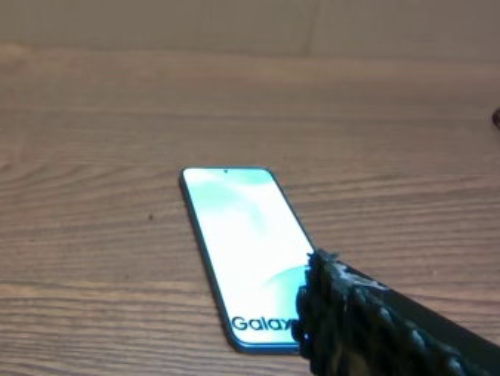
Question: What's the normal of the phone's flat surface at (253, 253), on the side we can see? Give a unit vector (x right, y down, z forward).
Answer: (0.23, -0.77, -0.60)

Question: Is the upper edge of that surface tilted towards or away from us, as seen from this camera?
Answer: away from us

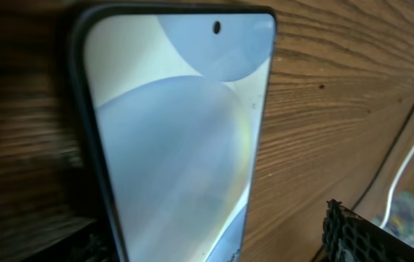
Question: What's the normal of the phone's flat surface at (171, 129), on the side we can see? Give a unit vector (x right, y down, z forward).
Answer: (0.61, 0.39, -0.70)

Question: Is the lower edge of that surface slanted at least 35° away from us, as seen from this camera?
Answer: no

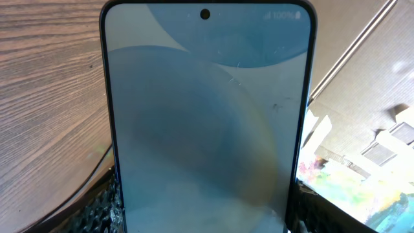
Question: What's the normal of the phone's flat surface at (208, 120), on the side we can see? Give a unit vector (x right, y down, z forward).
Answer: (-0.03, 0.28, -0.96)

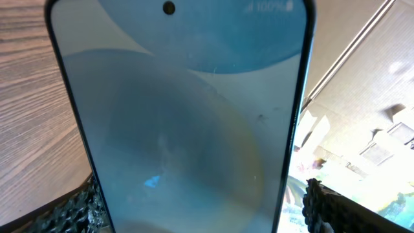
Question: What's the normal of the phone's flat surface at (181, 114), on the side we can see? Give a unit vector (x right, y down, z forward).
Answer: (-0.05, 0.44, -0.90)

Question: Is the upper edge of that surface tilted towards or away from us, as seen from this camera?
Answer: towards us

